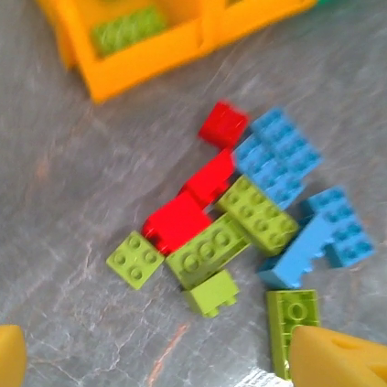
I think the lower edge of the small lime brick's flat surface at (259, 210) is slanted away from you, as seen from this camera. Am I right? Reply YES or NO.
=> NO
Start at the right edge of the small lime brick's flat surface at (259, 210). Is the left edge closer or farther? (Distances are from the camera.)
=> Closer
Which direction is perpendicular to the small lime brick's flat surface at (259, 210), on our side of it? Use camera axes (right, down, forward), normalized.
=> (0.26, -0.27, -0.93)
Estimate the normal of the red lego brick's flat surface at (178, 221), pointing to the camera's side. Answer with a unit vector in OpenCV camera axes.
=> (0.25, -0.26, -0.93)
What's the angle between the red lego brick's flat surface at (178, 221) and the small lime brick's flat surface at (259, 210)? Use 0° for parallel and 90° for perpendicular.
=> 1 degree
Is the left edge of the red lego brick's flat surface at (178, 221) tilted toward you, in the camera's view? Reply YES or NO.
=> YES
